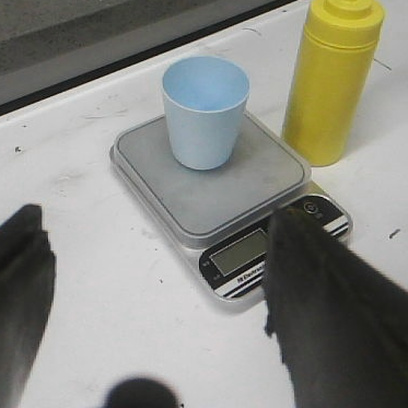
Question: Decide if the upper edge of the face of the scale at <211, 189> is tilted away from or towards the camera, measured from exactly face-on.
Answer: away

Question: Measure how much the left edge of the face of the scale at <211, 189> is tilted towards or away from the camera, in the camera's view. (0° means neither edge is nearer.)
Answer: 5° towards

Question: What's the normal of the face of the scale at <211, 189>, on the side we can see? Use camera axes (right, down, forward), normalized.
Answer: (0.06, -0.62, -0.79)

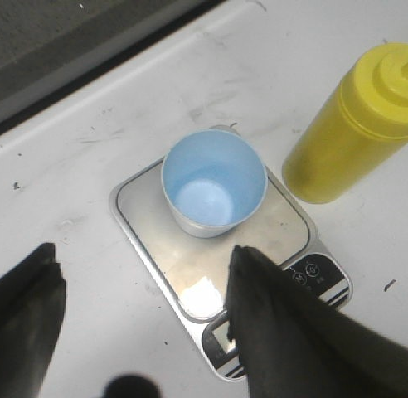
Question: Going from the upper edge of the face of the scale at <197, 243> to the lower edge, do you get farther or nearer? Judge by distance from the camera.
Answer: nearer

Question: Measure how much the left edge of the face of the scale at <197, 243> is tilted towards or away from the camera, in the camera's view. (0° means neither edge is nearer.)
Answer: 5° towards

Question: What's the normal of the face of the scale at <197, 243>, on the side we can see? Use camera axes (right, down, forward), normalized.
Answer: (0.09, -0.27, -0.96)

